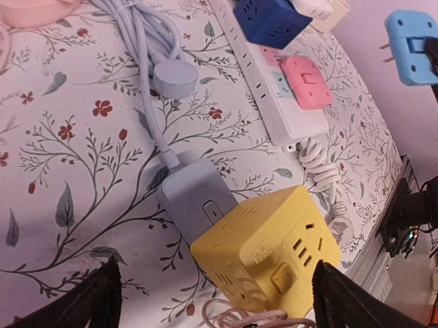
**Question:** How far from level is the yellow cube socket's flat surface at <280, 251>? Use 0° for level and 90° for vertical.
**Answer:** 0°

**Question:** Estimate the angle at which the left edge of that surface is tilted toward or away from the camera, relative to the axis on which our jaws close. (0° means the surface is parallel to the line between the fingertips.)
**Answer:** toward by 27°

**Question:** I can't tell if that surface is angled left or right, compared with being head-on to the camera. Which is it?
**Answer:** right

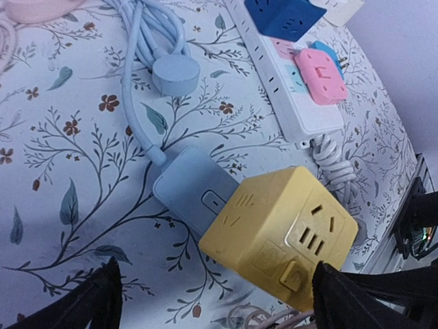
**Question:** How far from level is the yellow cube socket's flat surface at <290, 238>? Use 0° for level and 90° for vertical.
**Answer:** 7°

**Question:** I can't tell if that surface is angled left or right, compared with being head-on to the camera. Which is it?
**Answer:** right

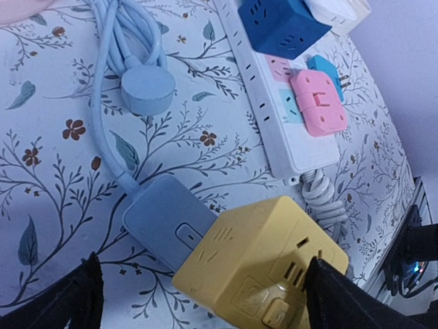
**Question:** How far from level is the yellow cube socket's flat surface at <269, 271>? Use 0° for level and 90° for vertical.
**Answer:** 6°

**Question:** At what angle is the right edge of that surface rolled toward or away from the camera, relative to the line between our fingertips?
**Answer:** away by 20°

